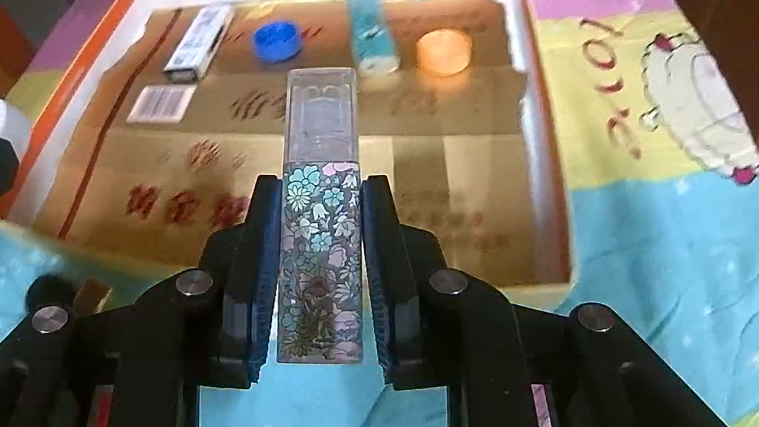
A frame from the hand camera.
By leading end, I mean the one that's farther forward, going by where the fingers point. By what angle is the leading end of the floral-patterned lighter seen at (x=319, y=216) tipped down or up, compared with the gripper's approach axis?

40° up

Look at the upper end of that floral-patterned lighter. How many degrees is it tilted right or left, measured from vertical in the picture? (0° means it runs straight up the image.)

1° left

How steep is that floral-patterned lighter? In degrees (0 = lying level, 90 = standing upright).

12°

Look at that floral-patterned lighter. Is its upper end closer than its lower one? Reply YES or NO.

NO

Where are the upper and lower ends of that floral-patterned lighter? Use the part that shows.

(x=317, y=68) and (x=320, y=363)

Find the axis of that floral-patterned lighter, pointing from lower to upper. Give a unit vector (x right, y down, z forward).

x=-0.06, y=-0.95, z=0.30

